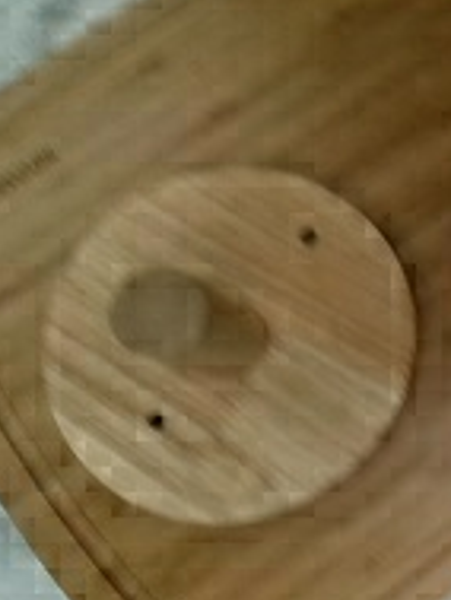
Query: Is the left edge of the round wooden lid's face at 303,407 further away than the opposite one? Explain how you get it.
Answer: Normal (right, down, forward): [-0.32, -0.21, -0.92]
Result: Yes
